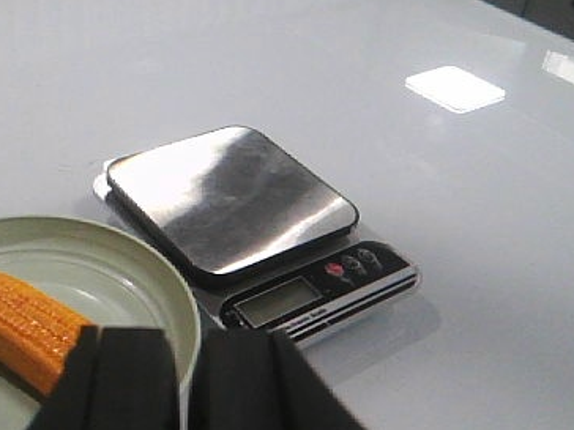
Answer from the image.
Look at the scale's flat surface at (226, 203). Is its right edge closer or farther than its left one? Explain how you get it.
Normal (right, down, forward): [0.16, -0.79, -0.58]
Result: Farther
